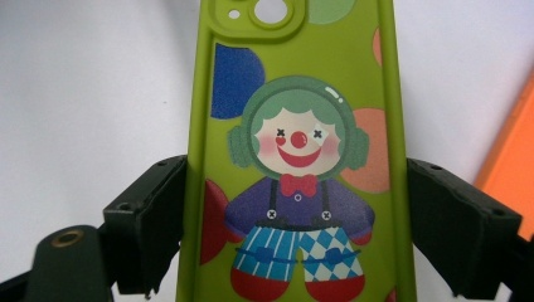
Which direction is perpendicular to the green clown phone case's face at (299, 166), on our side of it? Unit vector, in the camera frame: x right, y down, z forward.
x=-0.01, y=-0.22, z=-0.98

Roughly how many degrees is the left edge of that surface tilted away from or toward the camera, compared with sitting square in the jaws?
1° away.

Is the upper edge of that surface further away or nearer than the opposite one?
Further away.

